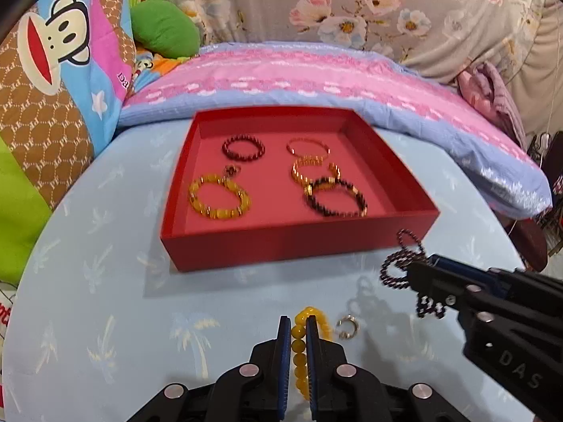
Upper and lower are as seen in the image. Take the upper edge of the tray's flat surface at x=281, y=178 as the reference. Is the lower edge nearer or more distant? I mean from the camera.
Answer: nearer
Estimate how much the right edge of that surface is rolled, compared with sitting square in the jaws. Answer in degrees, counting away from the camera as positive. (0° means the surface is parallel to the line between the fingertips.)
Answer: 5
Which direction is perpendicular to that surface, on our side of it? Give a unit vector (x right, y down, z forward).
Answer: [0.05, -0.70, -0.71]
